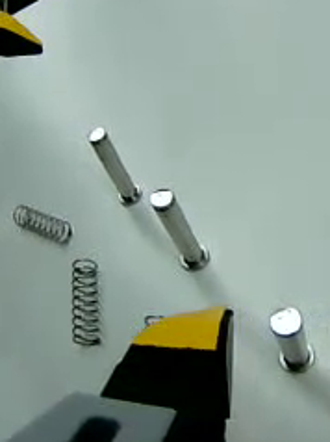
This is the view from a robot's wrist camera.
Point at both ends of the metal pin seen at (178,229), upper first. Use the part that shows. (157,189) and (201,268)
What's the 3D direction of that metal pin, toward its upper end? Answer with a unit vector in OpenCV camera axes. [-0.33, -0.56, -0.76]
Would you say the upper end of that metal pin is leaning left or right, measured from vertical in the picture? left
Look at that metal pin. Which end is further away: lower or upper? lower
